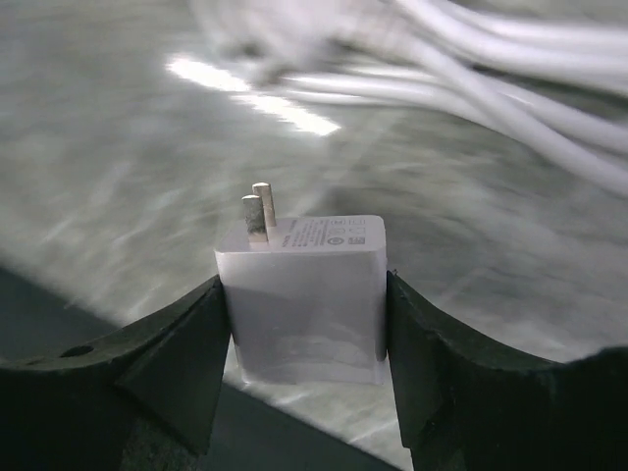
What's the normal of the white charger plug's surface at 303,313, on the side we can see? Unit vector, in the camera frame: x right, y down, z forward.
[-0.15, 0.38, -0.91]
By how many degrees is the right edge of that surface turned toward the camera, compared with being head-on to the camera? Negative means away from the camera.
12
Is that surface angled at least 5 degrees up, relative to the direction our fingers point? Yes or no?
Yes.
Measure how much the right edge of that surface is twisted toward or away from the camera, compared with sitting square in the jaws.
Toward the camera by 7 degrees.
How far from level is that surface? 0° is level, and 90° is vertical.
10 degrees.
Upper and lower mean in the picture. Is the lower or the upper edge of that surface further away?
The lower edge.
